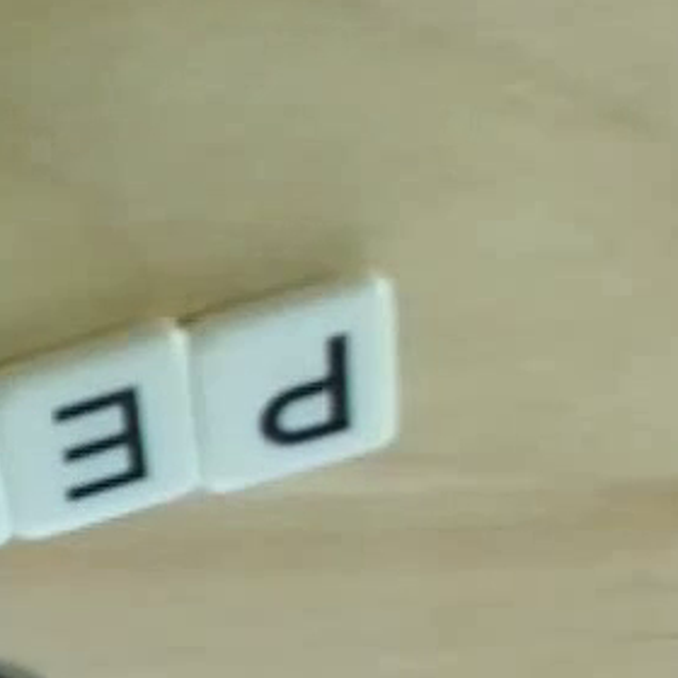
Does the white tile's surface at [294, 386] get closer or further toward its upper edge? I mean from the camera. Closer.
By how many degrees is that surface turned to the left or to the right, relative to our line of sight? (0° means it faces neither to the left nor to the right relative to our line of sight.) 29 deg right.
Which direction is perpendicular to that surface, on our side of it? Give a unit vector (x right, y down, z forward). [0.46, 0.42, -0.79]
